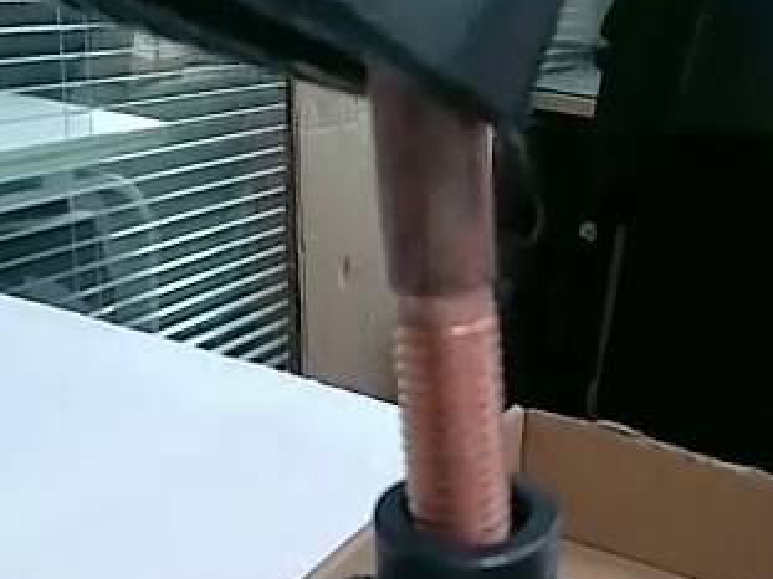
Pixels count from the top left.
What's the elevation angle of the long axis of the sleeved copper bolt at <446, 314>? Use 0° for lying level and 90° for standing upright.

83 degrees.

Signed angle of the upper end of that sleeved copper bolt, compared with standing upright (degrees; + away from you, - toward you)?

-1

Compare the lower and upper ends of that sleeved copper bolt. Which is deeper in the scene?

Lower.

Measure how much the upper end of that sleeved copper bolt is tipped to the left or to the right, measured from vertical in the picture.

Left by 4 degrees.

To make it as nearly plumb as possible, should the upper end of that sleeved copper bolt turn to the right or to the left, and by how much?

Turn it right by 7 degrees.

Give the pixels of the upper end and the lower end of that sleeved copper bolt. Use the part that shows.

<430, 69> and <461, 546>

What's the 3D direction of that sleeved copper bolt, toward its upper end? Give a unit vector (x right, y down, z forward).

(-0.08, -0.94, -0.32)

